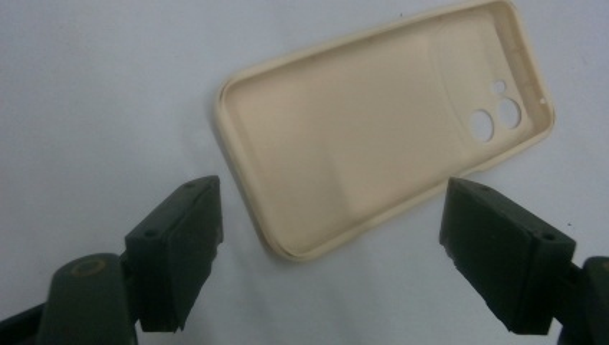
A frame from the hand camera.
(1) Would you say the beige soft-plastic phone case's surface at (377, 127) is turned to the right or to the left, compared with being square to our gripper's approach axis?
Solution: To the right.
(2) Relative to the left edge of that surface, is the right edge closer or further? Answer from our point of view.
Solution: Further.
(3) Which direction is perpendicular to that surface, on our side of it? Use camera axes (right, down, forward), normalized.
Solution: (0.26, -0.05, -0.96)
